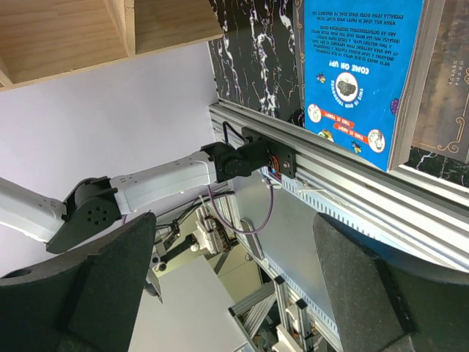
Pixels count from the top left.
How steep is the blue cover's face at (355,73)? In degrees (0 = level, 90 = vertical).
3°
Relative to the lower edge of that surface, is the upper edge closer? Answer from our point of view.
yes
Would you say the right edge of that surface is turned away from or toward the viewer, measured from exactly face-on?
toward
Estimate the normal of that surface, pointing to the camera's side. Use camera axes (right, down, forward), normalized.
(-0.88, 0.37, -0.30)
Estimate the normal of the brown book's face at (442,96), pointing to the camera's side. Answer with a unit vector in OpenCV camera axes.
(-0.86, 0.39, -0.33)
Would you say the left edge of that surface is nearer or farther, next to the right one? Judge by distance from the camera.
farther
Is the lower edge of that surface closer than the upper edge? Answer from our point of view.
no
